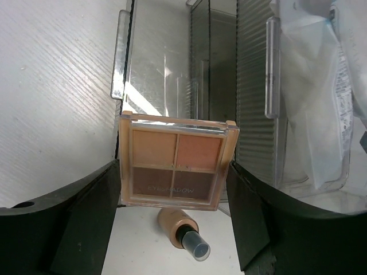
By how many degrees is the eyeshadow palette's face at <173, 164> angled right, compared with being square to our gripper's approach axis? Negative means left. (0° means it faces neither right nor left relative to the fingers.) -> 1
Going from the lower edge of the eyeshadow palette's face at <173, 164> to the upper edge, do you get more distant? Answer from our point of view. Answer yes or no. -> No
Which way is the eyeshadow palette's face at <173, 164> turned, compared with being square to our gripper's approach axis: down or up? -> Up
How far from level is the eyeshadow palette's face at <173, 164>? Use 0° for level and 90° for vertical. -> 34°
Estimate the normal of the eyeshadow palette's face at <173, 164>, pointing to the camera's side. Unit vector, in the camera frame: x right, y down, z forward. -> (0.01, 0.49, -0.87)
